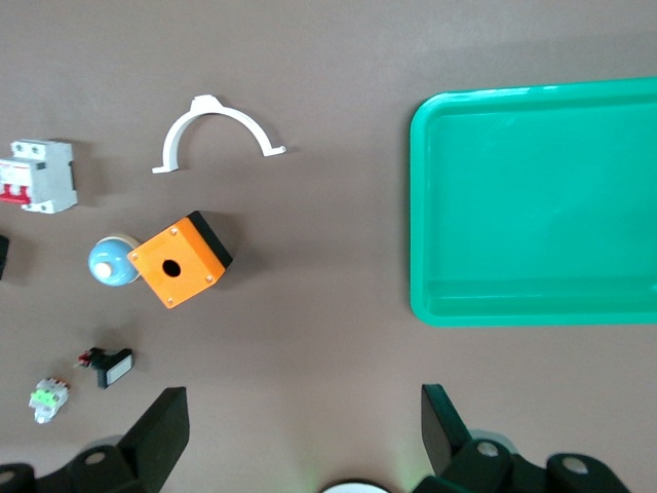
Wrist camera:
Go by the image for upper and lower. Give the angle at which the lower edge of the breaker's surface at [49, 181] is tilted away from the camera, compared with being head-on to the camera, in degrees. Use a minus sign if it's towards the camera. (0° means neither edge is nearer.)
8
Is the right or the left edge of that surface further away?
Right.
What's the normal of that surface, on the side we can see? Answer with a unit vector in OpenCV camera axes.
[0.99, 0.13, -0.05]
